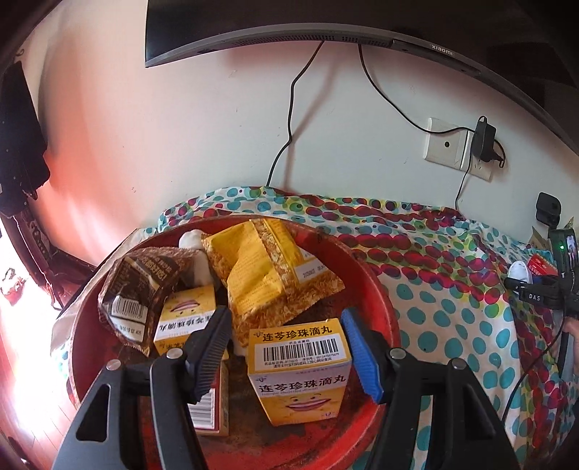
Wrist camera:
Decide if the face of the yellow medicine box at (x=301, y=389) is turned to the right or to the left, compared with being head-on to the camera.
Right
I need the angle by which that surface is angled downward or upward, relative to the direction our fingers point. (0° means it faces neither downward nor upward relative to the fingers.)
13 deg down
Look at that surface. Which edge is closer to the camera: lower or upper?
Upper
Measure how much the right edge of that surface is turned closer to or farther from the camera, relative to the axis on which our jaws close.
3 deg farther
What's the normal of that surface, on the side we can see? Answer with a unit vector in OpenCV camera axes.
(0.08, 0.41, -0.91)
